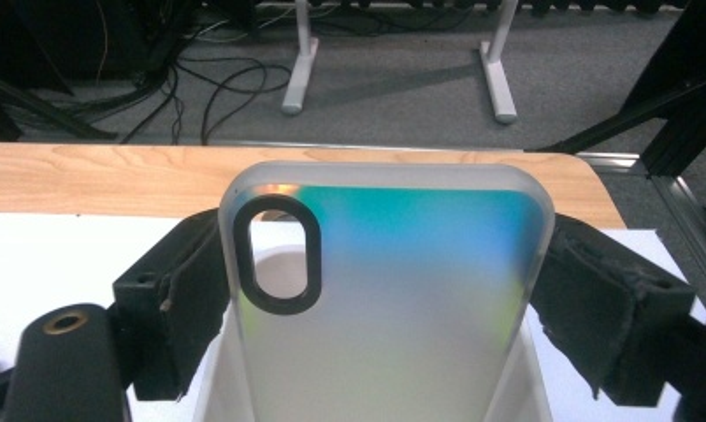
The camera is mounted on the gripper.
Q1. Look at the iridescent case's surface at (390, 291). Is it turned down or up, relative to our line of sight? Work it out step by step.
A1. Normal (right, down, forward): x=0.03, y=0.44, z=-0.90
Result: down

